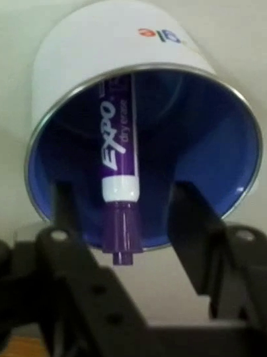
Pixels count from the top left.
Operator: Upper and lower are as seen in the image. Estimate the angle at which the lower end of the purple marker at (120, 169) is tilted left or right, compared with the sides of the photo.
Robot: 2 deg right.
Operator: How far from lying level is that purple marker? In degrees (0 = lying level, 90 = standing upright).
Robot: 46 deg.
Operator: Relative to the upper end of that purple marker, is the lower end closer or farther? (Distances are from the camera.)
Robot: Closer.
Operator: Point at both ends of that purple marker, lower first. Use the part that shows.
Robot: (124, 264) and (116, 76)
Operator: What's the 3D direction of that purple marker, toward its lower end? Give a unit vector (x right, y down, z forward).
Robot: x=0.04, y=0.99, z=-0.14
